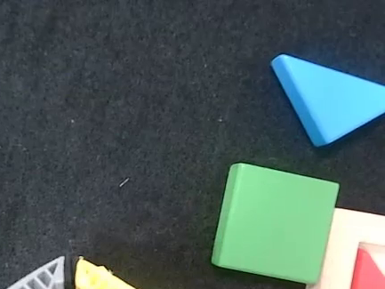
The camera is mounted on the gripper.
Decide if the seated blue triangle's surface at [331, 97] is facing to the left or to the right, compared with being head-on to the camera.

to the right

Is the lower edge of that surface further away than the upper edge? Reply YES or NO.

NO

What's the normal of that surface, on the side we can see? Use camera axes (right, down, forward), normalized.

[0.25, -0.16, -0.95]

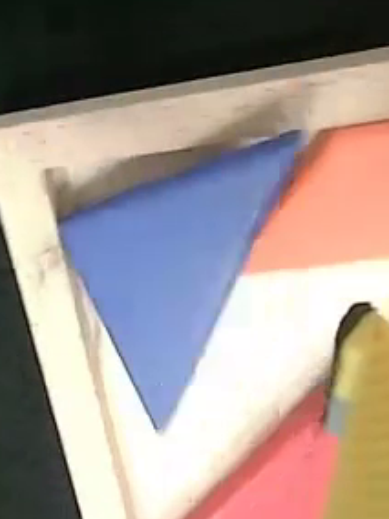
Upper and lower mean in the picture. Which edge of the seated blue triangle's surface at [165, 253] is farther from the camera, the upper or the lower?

the lower edge

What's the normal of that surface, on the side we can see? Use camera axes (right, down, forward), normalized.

[0.00, 0.49, -0.87]

